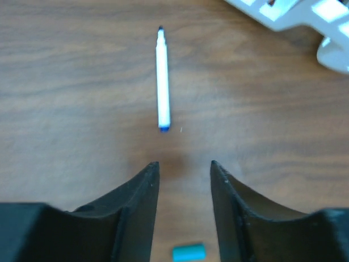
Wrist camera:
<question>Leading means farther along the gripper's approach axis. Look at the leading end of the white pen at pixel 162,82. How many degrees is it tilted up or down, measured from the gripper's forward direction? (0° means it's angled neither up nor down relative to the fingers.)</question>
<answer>Up by 46 degrees</answer>
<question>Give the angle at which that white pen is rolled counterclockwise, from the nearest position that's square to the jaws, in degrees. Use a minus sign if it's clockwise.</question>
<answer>3</answer>
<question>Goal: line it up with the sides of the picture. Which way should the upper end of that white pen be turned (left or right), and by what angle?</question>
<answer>Turn it right by 3 degrees</answer>
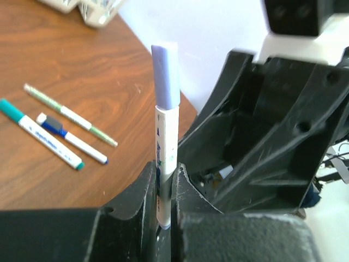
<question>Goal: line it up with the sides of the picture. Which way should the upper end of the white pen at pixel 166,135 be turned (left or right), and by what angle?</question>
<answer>Turn it left by 1 degree</answer>
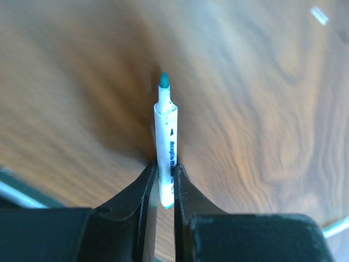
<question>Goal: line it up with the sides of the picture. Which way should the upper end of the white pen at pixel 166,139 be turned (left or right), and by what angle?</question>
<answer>Turn it right by 1 degree</answer>
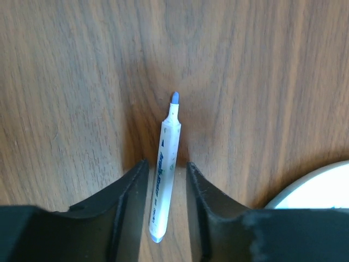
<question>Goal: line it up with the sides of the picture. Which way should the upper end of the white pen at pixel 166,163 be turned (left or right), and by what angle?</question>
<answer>Turn it left by 8 degrees</answer>
